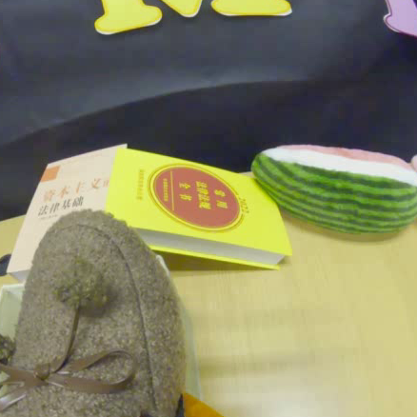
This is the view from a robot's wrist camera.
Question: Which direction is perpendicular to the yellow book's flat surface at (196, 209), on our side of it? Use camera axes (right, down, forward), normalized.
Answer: [0.39, -0.66, -0.64]

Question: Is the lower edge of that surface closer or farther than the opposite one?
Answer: Closer

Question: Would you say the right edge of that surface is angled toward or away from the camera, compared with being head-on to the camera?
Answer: Away

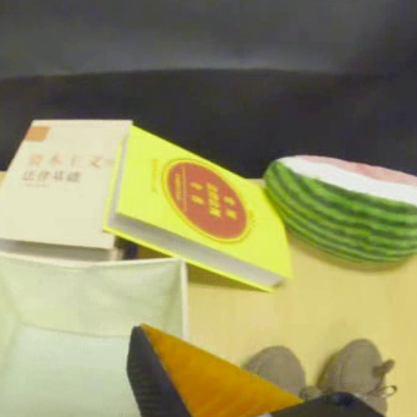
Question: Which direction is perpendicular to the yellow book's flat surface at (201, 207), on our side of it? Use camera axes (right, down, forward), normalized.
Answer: [0.58, -0.56, -0.58]

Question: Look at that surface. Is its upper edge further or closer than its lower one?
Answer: Further

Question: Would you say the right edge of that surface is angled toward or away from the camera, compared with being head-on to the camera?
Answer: Away

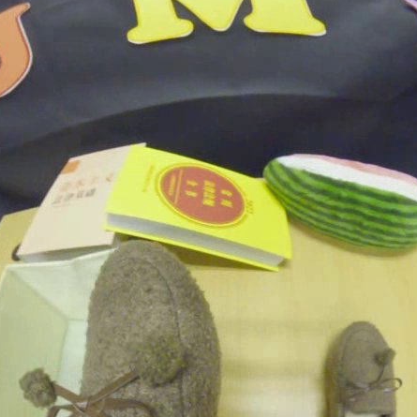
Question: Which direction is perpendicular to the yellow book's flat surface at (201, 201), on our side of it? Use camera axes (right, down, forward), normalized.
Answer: [0.37, -0.65, -0.66]

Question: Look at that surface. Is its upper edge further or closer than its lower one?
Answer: Further

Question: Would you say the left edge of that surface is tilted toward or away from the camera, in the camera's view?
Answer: Toward

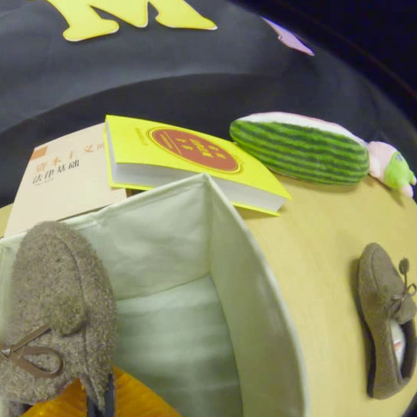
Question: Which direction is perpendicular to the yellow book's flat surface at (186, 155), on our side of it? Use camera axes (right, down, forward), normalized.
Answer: [0.46, -0.70, -0.55]

